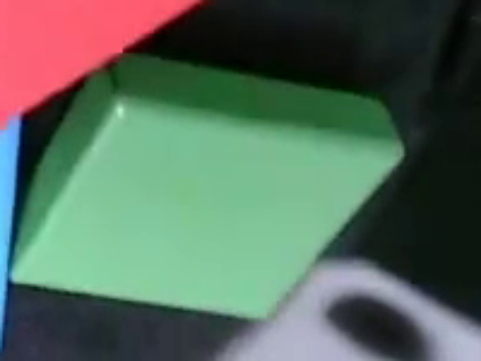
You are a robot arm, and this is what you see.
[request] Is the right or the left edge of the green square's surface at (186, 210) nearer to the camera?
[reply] the left edge
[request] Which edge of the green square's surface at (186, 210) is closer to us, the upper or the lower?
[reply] the upper edge
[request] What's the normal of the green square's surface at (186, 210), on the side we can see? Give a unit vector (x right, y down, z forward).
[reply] [0.25, 0.78, -0.57]
